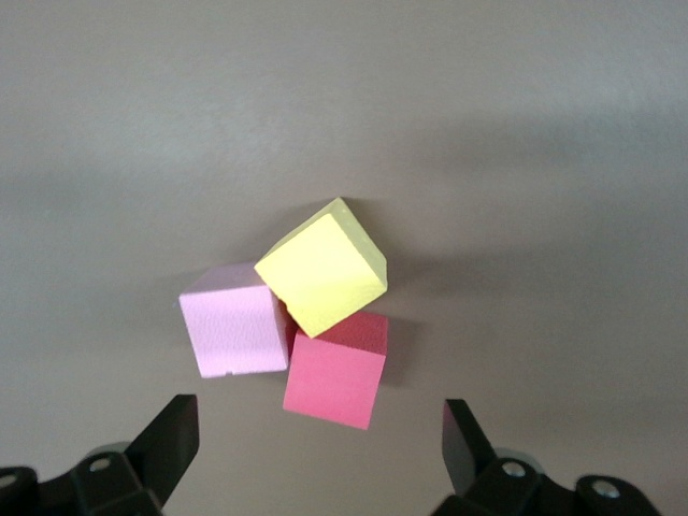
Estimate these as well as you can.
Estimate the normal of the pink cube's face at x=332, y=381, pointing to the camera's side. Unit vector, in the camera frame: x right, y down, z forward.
x=-0.09, y=0.27, z=-0.96

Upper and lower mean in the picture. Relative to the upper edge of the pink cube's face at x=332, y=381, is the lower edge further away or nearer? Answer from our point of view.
Further away.

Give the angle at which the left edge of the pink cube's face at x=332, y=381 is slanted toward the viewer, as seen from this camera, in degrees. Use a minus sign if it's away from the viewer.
-7

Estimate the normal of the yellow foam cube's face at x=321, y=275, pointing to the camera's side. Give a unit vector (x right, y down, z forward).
x=-0.08, y=0.27, z=-0.96

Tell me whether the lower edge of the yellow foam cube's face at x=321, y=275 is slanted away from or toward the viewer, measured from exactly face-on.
Away from the viewer.

